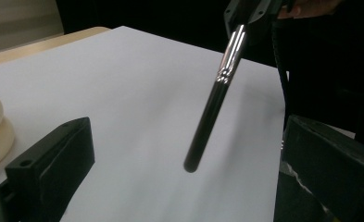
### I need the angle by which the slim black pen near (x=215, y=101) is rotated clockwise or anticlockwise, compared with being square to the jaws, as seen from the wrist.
22° clockwise

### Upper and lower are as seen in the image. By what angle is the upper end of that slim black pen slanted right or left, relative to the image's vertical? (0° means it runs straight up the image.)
20° right

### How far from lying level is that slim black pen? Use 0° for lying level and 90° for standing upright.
50°

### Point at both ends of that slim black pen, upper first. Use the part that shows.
(x=243, y=25) and (x=189, y=171)

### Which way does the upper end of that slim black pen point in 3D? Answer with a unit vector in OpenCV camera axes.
(0.35, -0.94, 0.04)

